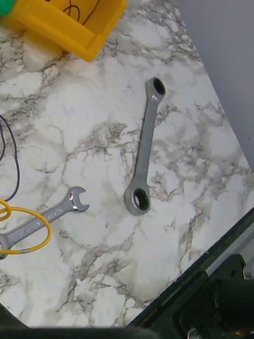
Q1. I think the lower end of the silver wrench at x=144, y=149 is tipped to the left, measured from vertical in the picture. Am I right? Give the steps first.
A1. Ends: lower x=133, y=215; upper x=156, y=77
Result: yes

